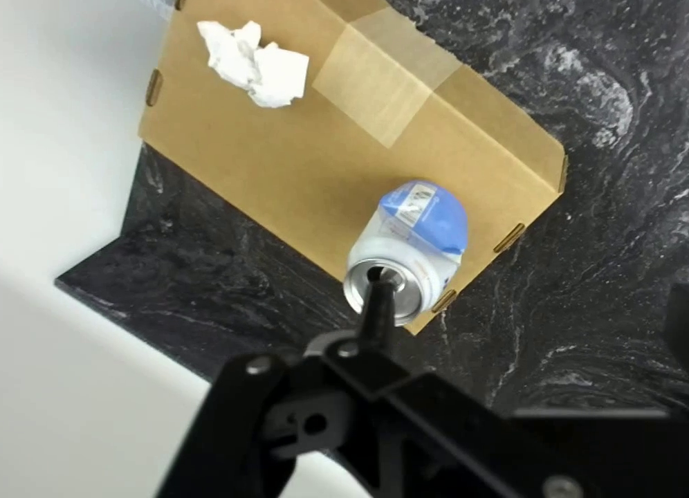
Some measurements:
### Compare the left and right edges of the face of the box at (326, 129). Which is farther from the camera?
the left edge

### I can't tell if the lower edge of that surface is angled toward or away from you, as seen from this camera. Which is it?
away from me

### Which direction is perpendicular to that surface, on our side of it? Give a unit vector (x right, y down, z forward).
x=-0.40, y=0.52, z=-0.75

